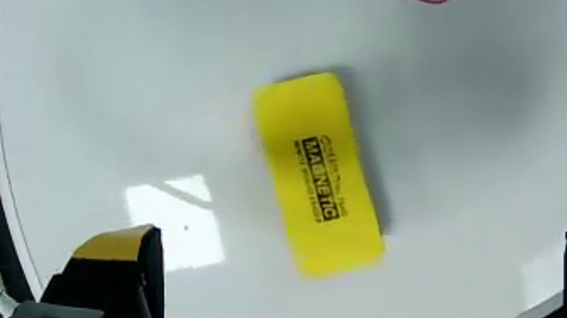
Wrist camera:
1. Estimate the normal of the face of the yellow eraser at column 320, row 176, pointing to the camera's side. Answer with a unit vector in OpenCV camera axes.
x=-0.08, y=0.07, z=-0.99
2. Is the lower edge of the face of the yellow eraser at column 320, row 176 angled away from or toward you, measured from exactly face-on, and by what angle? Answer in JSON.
{"direction": "away", "degrees": 7}
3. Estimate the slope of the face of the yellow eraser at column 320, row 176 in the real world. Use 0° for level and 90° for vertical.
2 degrees
